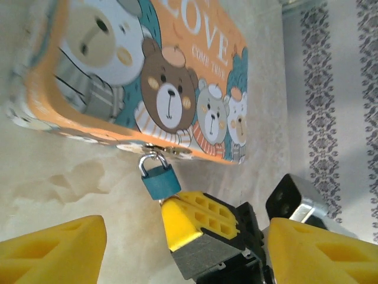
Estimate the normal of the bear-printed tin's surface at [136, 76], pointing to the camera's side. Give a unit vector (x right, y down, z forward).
[0.80, -0.05, -0.60]
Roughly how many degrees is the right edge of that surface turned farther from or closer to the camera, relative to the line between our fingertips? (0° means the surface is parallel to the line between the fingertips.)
Farther by 52 degrees.
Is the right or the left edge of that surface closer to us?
Left.
